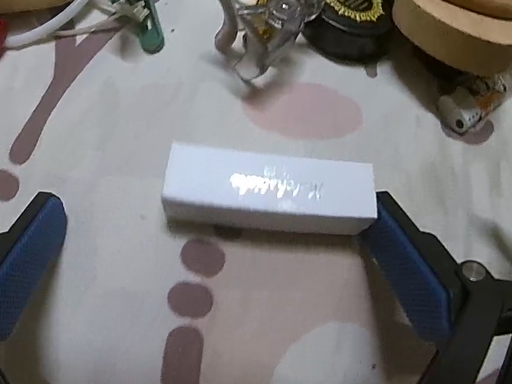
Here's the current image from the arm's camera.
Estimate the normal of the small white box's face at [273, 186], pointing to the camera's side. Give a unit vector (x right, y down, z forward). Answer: (0.15, -0.28, -0.95)
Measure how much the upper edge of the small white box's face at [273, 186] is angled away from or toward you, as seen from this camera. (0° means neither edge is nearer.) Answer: 17 degrees away.
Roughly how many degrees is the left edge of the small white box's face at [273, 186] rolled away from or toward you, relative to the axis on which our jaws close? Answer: 1 degree toward.
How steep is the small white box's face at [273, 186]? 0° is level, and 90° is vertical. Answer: 3 degrees.
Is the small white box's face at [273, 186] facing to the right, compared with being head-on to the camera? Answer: Yes.
